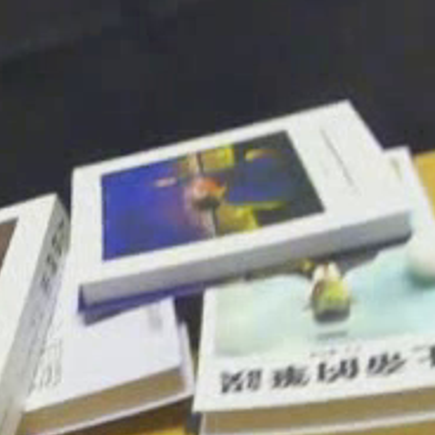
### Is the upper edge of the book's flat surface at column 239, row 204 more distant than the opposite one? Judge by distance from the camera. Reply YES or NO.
YES

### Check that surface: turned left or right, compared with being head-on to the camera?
Left.

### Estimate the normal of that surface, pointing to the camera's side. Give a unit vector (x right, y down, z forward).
(-0.18, -0.81, -0.56)

